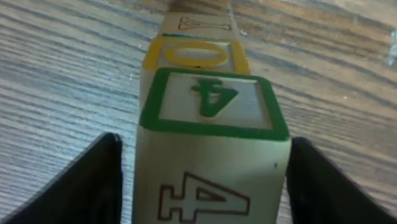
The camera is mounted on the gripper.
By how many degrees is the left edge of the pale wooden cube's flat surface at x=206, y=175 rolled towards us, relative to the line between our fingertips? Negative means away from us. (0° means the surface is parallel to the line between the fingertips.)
3

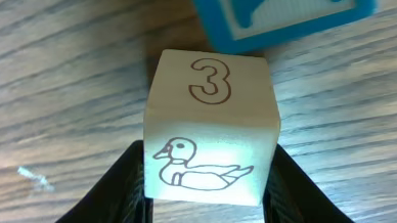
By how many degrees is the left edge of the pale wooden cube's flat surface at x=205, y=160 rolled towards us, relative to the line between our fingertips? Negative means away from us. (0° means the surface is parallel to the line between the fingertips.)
0

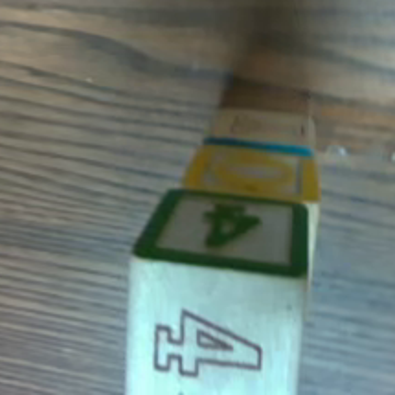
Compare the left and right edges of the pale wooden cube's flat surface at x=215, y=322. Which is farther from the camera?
left

